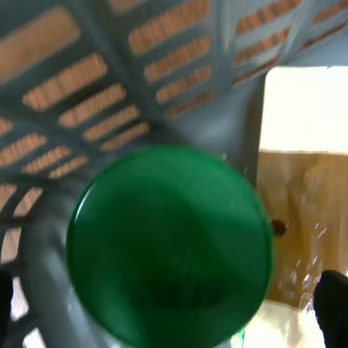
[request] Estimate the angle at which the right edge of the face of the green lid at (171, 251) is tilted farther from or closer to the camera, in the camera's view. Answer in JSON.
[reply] {"direction": "closer", "degrees": 6}
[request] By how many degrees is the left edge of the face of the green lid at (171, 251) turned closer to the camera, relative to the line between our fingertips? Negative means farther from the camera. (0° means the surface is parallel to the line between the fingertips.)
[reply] -8
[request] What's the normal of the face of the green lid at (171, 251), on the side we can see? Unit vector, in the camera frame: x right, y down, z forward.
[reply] [-0.09, -0.05, -0.99]
